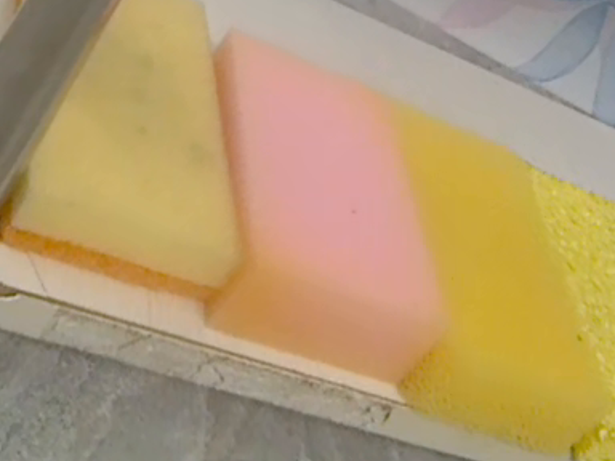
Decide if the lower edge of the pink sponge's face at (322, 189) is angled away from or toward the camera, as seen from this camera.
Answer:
Toward the camera.
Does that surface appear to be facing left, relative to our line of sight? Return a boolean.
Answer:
False
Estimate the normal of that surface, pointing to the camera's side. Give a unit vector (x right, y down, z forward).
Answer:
x=0.53, y=-0.59, z=-0.61
